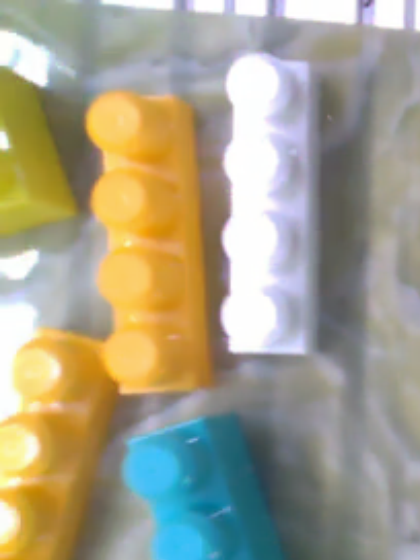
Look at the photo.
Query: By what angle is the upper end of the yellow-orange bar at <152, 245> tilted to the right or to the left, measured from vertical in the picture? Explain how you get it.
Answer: Ends: upper <142, 92>; lower <161, 392>
Result: 4 degrees left.
